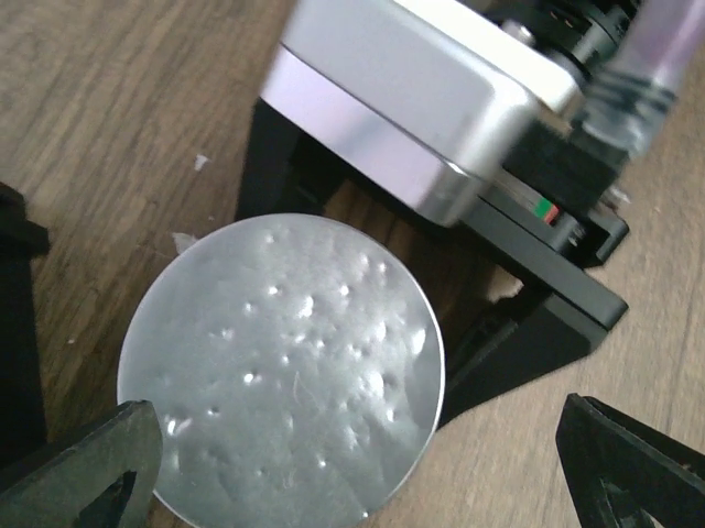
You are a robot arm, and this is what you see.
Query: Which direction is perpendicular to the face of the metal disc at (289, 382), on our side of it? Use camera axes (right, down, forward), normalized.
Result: [0.03, -0.34, -0.94]
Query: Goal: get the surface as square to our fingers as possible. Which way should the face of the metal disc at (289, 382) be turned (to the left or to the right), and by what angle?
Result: turn it to the left by 4°
